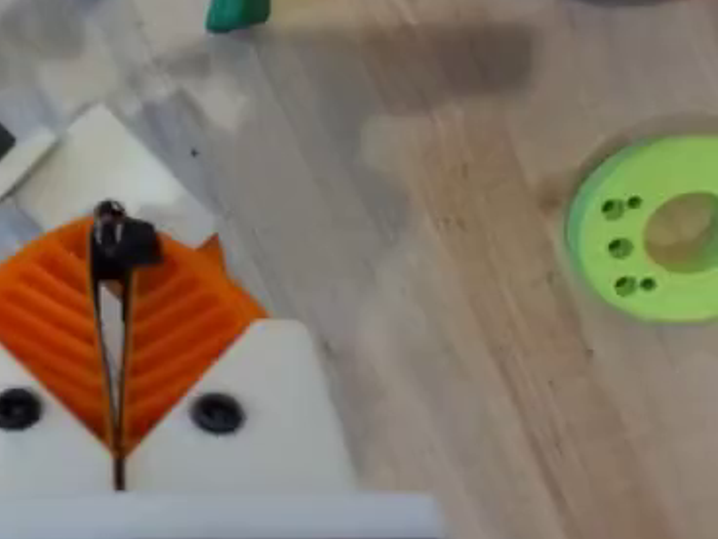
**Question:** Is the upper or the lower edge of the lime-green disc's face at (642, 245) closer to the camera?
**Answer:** The upper edge.

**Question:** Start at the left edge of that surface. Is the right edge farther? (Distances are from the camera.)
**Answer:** Yes.

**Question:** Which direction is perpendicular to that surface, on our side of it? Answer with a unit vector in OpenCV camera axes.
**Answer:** x=0.12, y=0.18, z=-0.98

